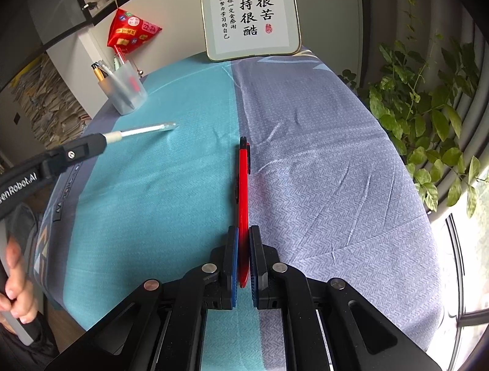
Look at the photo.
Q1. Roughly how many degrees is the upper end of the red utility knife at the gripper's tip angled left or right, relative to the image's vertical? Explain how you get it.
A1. Ends: upper [243, 136]; lower [243, 287]
Result: 0°

